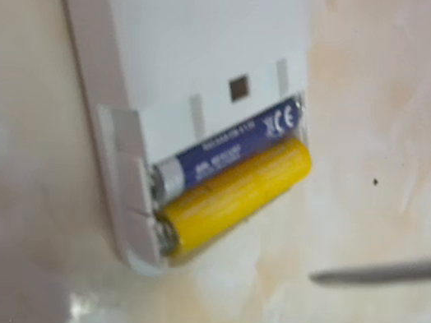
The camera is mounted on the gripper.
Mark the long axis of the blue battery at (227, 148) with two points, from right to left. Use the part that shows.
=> (304, 108) and (149, 189)
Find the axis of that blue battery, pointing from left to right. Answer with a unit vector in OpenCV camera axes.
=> x=0.74, y=-0.37, z=0.56
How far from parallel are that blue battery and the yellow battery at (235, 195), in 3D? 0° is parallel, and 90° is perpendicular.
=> 1°.
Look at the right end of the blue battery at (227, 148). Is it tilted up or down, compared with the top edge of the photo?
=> Up.
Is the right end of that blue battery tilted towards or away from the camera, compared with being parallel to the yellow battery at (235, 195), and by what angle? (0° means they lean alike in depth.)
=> Away from the camera by 1°.
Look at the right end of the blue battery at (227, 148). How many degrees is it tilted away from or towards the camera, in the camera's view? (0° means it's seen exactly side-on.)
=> Away from the camera by 37°.
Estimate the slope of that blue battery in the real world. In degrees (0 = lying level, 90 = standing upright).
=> 4°.
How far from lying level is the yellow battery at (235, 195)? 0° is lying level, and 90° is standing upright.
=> 5°.
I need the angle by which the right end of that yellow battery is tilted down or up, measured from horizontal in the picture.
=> Up by 32°.
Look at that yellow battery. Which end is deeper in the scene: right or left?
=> The right end.
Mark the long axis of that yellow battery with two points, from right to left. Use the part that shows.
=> (308, 150) and (159, 242)
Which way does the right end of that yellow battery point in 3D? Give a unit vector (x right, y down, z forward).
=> x=0.75, y=-0.38, z=0.55
